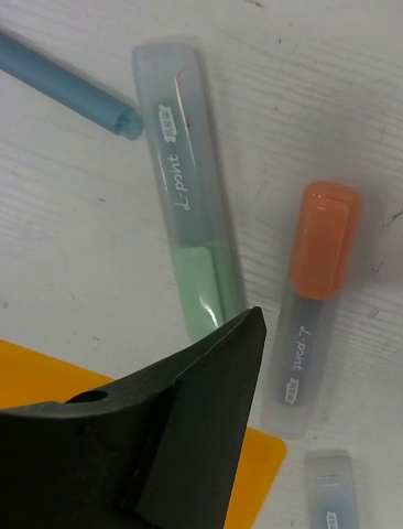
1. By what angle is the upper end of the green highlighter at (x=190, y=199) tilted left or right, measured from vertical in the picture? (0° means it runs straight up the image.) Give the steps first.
Ends: upper (x=164, y=43); lower (x=215, y=336)
Result: 10 deg left
